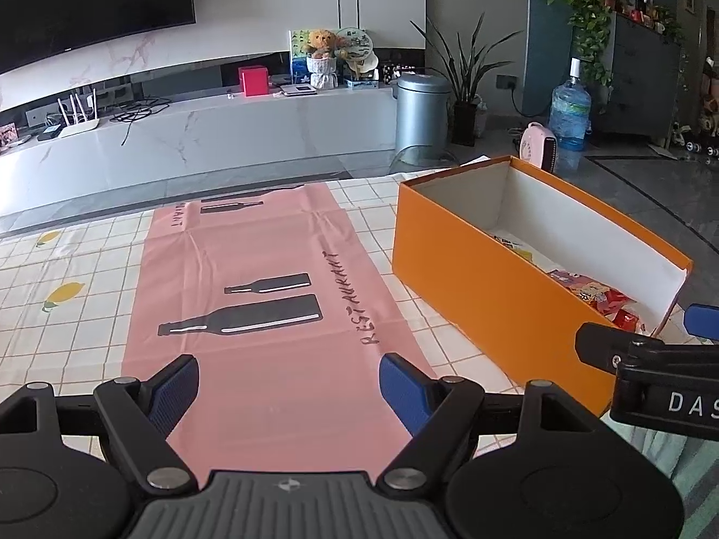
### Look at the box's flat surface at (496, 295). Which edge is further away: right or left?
left

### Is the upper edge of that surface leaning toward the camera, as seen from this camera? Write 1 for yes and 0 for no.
1

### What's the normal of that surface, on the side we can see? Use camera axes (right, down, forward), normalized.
[-0.82, 0.30, -0.48]

